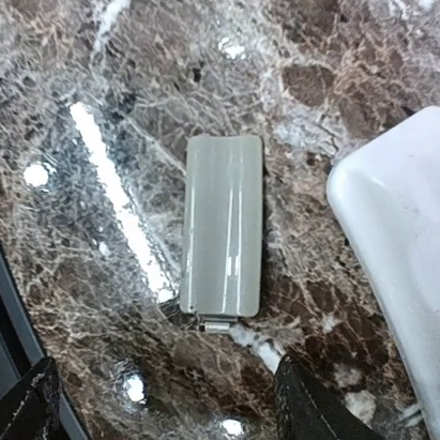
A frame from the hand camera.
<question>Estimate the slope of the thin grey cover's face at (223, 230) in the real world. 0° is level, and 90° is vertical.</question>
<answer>9 degrees</answer>
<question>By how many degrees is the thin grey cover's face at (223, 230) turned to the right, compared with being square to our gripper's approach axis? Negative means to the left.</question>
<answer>-14</answer>
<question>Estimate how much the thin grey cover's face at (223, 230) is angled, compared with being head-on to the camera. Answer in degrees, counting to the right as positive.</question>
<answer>-3</answer>
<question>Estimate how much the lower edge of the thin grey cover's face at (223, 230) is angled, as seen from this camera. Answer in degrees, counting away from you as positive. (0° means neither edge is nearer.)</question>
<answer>-7</answer>
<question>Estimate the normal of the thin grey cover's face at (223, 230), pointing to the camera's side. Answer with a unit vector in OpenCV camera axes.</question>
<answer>(-0.06, -0.15, -0.99)</answer>
